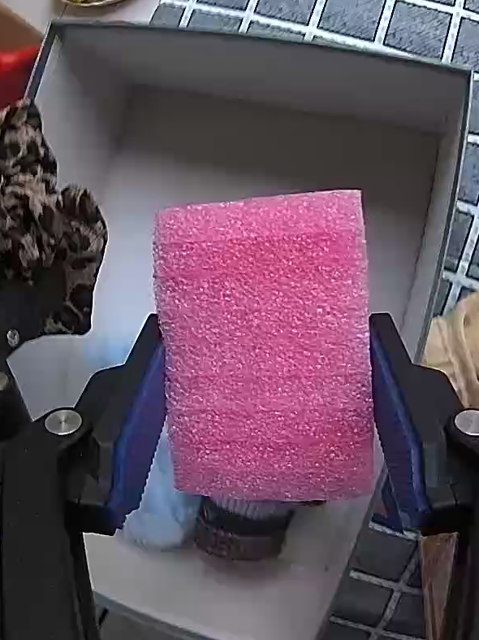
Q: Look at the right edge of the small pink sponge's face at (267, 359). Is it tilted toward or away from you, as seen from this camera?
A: toward
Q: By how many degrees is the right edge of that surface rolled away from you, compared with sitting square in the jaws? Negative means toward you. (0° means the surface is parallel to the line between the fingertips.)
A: -10
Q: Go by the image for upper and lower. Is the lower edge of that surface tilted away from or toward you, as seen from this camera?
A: away
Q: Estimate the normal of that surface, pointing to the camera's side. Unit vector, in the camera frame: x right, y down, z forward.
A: [-0.22, 0.18, -0.96]
